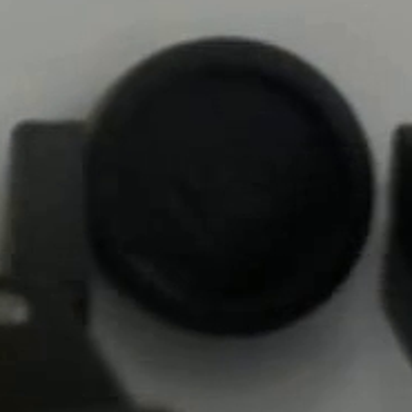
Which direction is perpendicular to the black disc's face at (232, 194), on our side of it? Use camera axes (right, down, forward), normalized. x=0.25, y=-0.07, z=-0.97
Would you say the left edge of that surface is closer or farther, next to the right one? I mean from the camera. Closer.
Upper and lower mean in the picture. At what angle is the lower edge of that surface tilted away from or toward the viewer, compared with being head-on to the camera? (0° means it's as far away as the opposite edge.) Toward by 5°.
